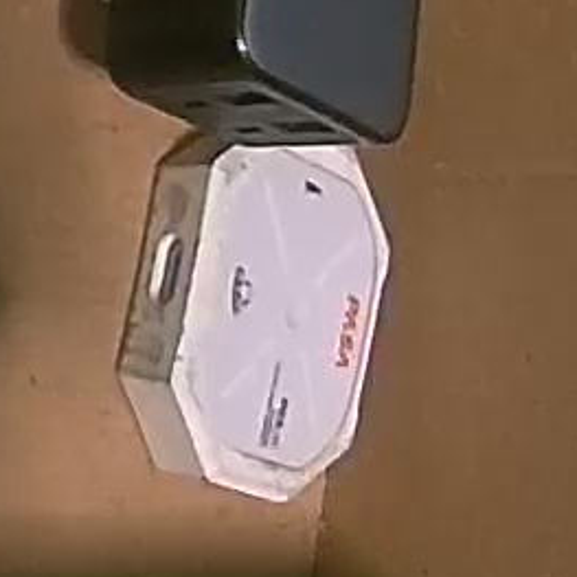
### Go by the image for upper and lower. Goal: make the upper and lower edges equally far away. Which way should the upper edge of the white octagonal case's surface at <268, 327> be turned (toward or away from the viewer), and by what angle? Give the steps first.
Normal (right, down, forward): (0.66, 0.04, -0.75)
Result: Turn it 5° away from the viewer

